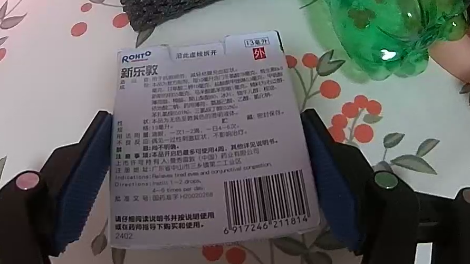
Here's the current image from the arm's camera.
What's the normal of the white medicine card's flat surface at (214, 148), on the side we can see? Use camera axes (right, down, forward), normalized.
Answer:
x=-0.02, y=-0.37, z=-0.93
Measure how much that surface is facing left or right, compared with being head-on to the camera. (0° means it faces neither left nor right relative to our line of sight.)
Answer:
left by 4 degrees
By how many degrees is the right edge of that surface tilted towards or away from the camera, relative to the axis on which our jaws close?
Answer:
towards by 7 degrees
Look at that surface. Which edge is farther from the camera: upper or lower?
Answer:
upper
